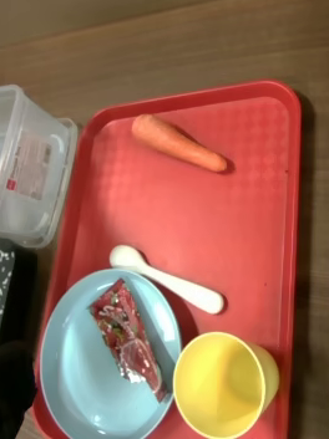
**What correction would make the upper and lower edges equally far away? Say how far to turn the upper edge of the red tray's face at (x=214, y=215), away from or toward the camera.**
Turn it 17° toward the camera.

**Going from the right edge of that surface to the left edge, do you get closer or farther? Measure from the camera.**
Farther.

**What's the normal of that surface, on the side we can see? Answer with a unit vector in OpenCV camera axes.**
[-0.51, -0.26, -0.82]

